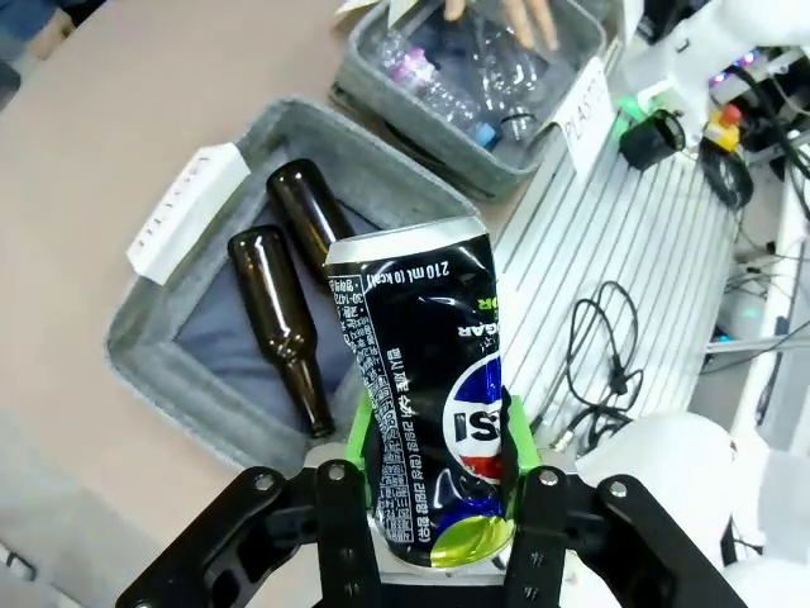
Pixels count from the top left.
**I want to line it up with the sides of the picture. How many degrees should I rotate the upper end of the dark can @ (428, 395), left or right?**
turn it right by 7°

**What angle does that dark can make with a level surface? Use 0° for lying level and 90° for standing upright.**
21°

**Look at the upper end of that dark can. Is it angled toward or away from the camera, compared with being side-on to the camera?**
toward

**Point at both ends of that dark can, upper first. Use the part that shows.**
(407, 224) and (447, 567)

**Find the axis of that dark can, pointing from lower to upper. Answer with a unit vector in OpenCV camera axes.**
(-0.12, -0.95, -0.30)

